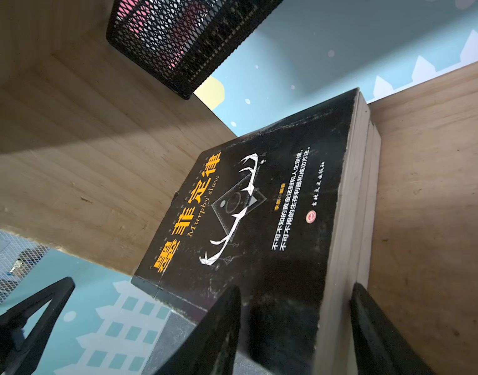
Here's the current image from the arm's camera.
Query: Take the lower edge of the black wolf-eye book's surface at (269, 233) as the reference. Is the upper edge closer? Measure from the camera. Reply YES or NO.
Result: NO
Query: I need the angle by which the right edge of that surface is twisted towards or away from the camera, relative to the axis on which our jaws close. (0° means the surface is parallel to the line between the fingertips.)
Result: 37 deg towards
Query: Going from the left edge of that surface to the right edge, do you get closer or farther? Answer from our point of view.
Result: Closer
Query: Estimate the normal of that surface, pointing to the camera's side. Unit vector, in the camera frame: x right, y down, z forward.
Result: [-0.74, -0.49, -0.46]
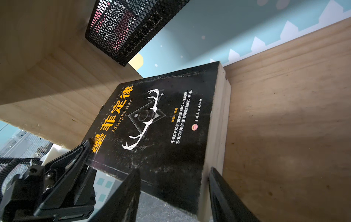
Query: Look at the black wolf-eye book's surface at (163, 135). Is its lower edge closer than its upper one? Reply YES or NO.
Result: YES
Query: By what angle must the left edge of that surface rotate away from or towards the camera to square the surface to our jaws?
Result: Turn it 31 deg towards the camera
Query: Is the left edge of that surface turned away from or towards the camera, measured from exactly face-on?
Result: Away
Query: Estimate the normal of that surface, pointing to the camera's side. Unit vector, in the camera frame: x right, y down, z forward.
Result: [-0.51, -0.49, -0.71]
